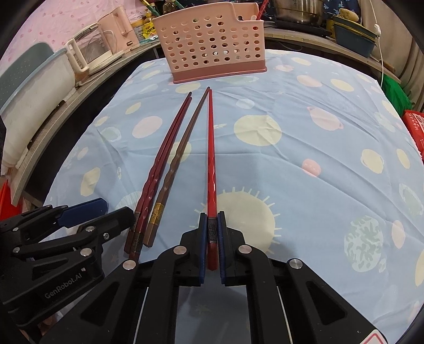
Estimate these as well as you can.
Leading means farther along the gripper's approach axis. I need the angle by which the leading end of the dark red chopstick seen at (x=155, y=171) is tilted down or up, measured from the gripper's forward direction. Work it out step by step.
Ends: upper (x=193, y=93); lower (x=127, y=253)
Axis, lower to upper (right, down, forward): x=0.19, y=-0.83, z=0.52
Fingers: x=0.01, y=-0.22, z=0.98
Result: 45 degrees up
